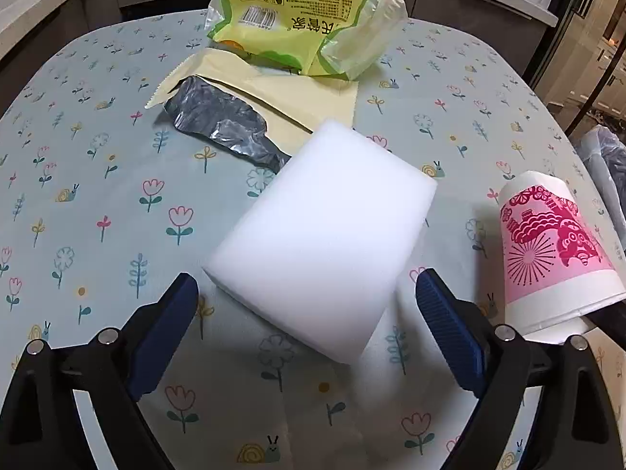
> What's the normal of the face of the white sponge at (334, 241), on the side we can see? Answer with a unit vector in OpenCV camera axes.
x=0.16, y=-0.34, z=-0.93
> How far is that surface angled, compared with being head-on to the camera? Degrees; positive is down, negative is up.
-19
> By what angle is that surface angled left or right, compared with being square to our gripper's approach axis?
10° right
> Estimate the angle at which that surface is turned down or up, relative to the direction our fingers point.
44° up
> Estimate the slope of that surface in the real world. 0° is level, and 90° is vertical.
8°
